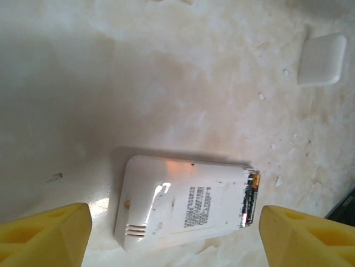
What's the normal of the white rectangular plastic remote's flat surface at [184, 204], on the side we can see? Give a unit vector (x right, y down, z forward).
[0.61, 0.06, -0.79]
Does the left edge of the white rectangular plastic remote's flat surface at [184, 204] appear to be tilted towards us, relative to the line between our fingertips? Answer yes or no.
yes
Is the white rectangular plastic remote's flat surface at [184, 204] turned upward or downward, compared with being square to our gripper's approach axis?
up
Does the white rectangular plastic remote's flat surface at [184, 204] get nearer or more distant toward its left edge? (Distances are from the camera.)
nearer
